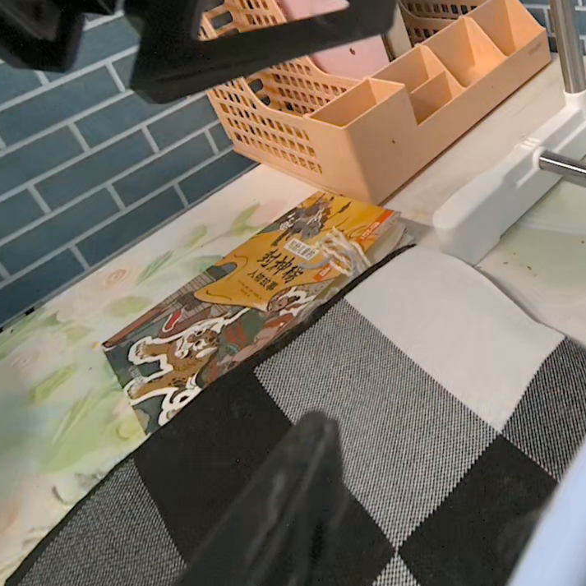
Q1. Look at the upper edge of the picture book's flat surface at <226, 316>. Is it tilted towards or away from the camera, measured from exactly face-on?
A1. away

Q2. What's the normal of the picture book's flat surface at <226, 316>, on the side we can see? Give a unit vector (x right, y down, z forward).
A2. x=-0.46, y=-0.73, z=-0.50

